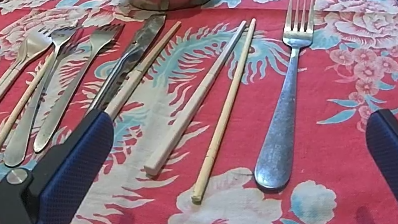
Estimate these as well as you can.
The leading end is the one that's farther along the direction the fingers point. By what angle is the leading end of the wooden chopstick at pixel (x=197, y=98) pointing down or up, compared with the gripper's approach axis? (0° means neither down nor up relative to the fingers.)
13 degrees up.
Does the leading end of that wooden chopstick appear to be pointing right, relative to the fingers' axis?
Yes.
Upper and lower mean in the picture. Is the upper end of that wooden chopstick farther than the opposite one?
Yes.
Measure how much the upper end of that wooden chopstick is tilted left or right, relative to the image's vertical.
32 degrees right.
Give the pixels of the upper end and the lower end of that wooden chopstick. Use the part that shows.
(x=245, y=21) and (x=148, y=175)
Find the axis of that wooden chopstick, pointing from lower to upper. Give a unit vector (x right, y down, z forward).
[0.39, -0.66, 0.64]
